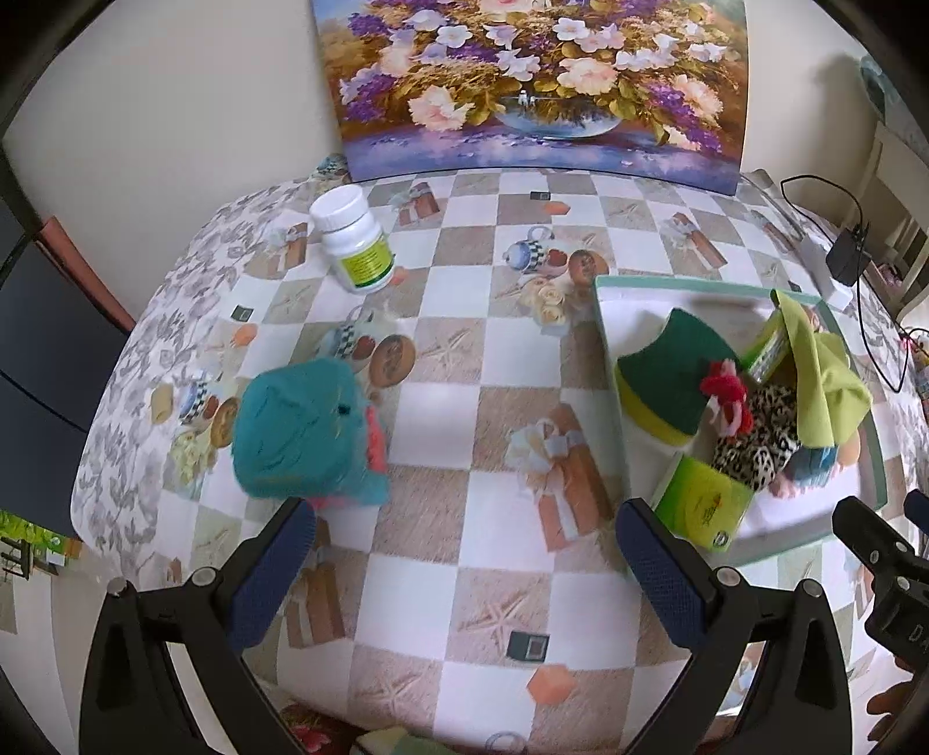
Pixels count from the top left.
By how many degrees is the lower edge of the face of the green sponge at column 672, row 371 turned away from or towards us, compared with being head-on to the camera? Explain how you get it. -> Normal (right, down, forward): (-0.14, -0.47, -0.87)
Result: towards by 31°
